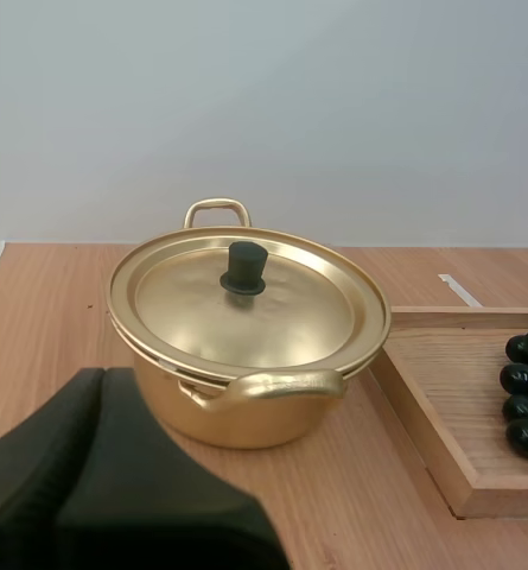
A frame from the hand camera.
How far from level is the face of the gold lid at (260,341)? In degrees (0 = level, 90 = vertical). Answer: 2°.
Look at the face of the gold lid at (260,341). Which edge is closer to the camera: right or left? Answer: Left.
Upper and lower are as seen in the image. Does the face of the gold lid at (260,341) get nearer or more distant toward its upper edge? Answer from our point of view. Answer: More distant.
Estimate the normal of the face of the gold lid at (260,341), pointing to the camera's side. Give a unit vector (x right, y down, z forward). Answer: x=0.12, y=-0.84, z=-0.54
